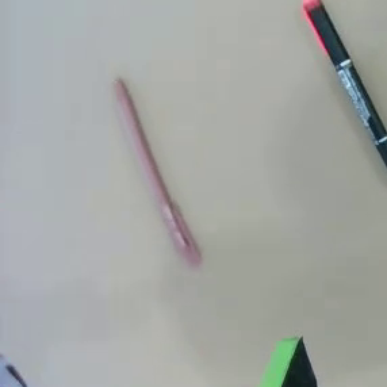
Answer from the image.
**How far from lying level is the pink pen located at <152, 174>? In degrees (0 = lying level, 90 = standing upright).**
0 deg.

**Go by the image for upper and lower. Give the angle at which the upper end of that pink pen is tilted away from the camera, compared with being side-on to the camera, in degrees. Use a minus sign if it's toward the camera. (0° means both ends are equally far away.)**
-3

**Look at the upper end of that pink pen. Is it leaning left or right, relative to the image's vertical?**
Left.

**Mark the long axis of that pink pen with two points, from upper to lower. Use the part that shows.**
<116, 79> and <195, 266>

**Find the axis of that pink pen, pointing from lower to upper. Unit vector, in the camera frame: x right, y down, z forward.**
[-0.41, -0.90, -0.12]

